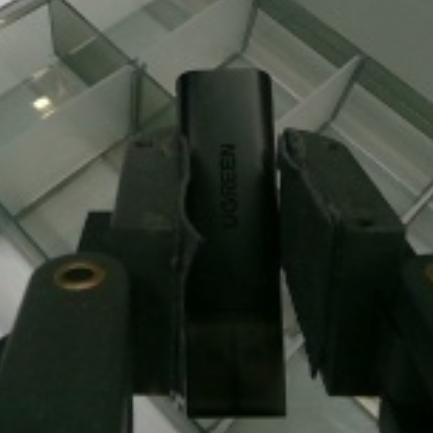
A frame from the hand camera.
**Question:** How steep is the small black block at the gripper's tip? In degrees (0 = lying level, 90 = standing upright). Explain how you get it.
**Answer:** Ends: lower column 236, row 418; upper column 229, row 70
Axis, upper to lower (right, down, forward): (0.01, 0.95, -0.31)
Up: (0.14, -0.44, -0.89)
Result: 8°

